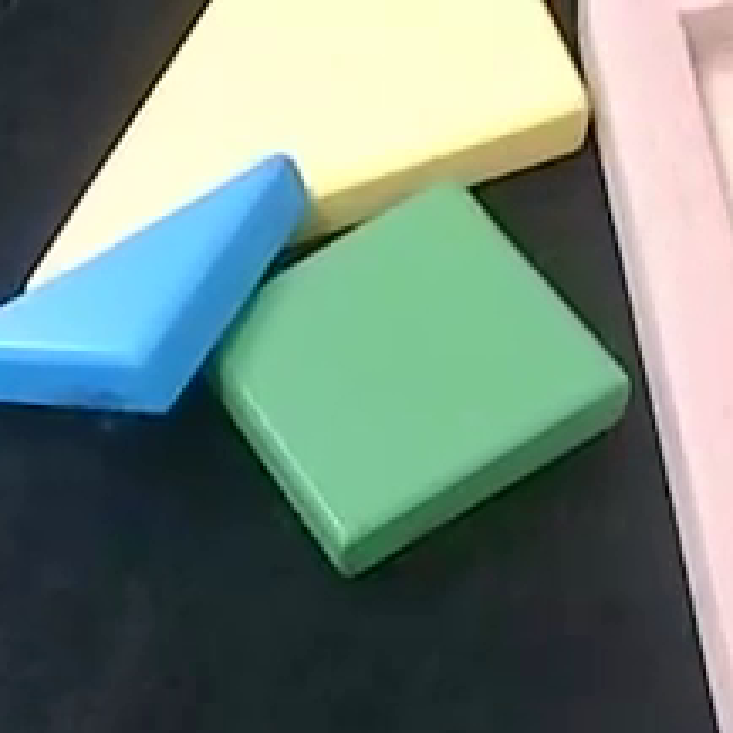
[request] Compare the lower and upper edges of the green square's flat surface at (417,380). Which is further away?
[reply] Upper
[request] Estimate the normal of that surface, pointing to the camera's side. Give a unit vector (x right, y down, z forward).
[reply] (-0.03, -0.55, -0.83)
